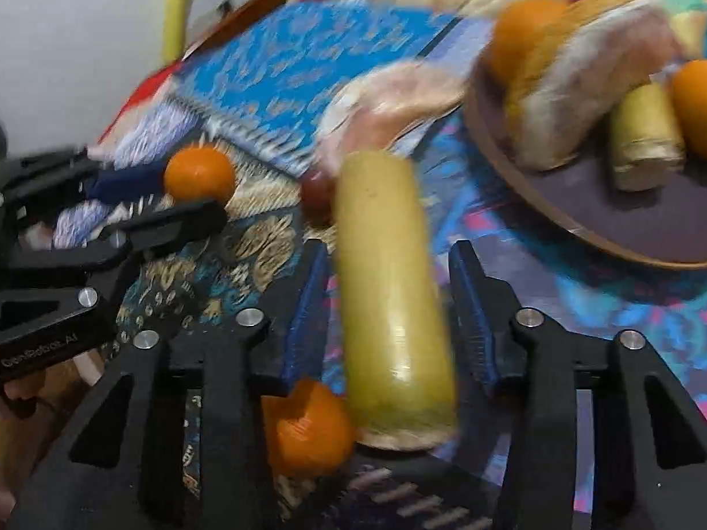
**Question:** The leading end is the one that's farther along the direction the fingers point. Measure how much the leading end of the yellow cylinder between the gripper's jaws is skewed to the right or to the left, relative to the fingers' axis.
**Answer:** 5 degrees left

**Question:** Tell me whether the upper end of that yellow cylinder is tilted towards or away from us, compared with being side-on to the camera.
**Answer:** away

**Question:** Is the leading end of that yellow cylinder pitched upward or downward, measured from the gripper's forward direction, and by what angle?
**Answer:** 31 degrees up

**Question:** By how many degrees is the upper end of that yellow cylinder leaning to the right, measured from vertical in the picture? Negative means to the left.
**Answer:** -6

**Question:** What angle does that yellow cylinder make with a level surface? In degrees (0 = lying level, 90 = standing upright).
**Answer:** 2 degrees

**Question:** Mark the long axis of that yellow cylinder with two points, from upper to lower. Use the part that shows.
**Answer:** x=376, y=150 and x=405, y=451

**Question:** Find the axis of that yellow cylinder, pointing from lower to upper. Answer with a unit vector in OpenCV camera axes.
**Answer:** (-0.03, -0.88, 0.47)

